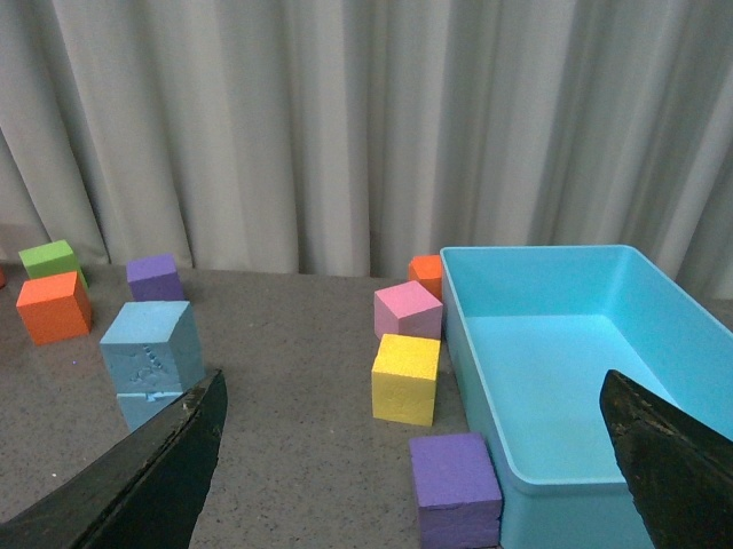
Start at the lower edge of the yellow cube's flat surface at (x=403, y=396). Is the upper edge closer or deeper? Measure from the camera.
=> Closer
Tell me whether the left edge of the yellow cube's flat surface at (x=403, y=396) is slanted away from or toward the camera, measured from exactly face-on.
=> Away from the camera
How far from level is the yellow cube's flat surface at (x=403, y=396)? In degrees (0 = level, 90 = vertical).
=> 89 degrees
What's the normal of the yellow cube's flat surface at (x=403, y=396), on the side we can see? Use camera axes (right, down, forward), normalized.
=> [-0.23, 0.51, -0.83]
